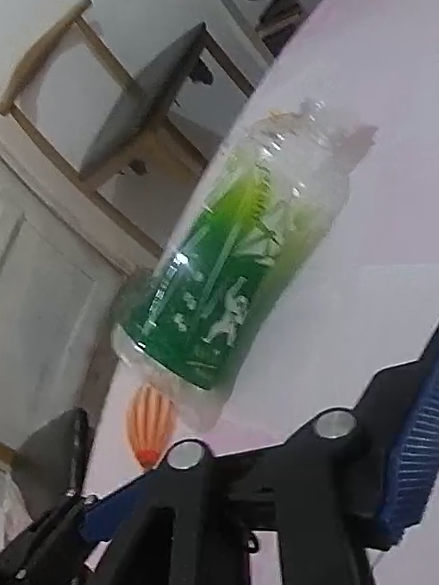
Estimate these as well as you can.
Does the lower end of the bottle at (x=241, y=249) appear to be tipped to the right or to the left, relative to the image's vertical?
to the left

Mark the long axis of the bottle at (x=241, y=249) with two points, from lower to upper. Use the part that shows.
(x=162, y=406) and (x=340, y=101)

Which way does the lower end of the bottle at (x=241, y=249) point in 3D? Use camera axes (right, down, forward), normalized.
[-0.53, 0.85, -0.01]

